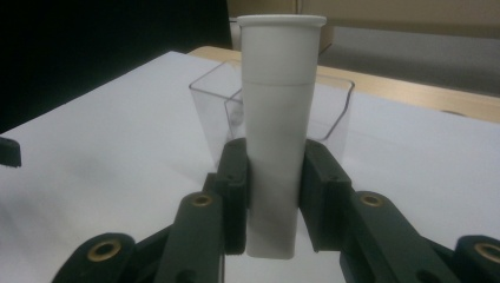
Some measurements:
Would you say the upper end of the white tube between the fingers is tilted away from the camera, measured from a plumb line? Yes
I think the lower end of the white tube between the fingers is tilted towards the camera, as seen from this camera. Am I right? No
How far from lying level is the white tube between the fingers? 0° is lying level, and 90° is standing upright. 70 degrees
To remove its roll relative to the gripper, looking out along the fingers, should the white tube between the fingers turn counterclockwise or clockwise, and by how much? Turn it 1 degree counterclockwise
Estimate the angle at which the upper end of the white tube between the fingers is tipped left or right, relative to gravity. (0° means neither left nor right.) 8 degrees right
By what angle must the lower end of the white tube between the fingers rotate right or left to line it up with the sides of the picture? Turn it 4 degrees right
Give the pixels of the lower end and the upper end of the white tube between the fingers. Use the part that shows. x=269, y=257 and x=285, y=15
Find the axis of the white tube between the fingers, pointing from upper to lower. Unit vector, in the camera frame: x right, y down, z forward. [-0.02, 0.93, 0.38]
